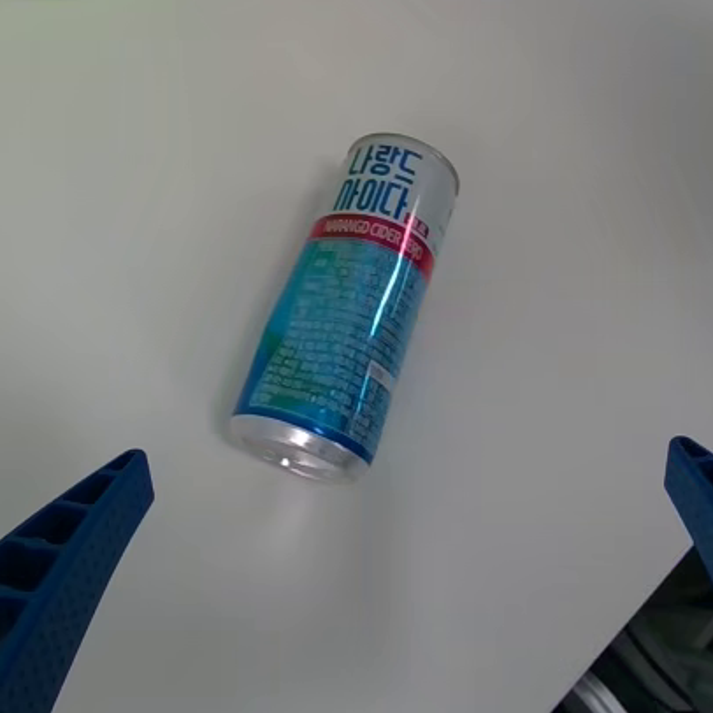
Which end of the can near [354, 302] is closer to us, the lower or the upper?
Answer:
The lower end.
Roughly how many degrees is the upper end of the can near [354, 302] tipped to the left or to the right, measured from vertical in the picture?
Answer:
To the right by 21°.
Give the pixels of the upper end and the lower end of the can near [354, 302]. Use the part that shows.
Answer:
[417, 140] and [289, 470]
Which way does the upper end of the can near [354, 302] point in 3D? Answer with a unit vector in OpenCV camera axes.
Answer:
[0.32, -0.89, 0.33]
